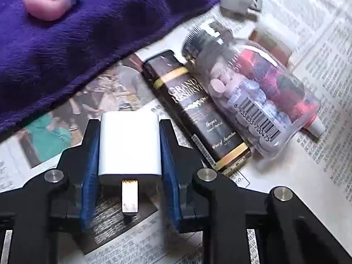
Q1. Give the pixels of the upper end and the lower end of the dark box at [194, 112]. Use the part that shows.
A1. [152, 55] and [234, 169]

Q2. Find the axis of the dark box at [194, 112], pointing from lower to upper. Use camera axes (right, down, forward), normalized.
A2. x=-0.55, y=-0.81, z=0.22

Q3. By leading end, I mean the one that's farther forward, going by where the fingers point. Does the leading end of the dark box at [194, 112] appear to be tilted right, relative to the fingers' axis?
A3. No

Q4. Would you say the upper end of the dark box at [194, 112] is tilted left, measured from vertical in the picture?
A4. Yes

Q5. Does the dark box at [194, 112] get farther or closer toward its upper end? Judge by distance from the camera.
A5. Farther

